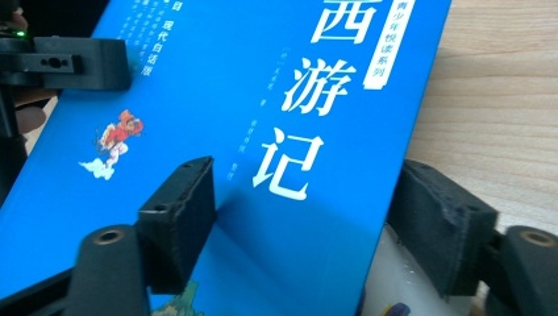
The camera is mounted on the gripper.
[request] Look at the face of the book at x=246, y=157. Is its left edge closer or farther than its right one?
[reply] farther
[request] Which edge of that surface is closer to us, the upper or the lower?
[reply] lower
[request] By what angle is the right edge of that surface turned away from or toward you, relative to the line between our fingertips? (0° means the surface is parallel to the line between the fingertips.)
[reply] 23° toward
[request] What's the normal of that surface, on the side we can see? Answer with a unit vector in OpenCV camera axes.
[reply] x=-0.38, y=-0.37, z=-0.85
